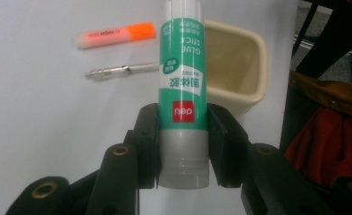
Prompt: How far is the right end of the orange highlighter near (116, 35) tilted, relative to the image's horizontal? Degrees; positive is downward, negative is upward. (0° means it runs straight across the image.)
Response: -9

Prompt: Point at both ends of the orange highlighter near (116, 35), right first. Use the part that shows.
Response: (154, 29) and (76, 42)

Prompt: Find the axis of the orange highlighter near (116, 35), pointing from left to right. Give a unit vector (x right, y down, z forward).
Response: x=0.93, y=-0.24, z=0.28

